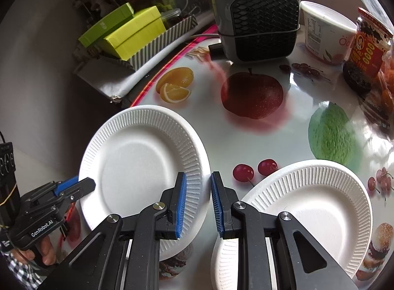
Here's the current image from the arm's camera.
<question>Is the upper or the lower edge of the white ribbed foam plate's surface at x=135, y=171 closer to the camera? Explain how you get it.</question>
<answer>Normal (right, down, forward): [-0.24, -0.30, -0.93]
Result: lower</answer>
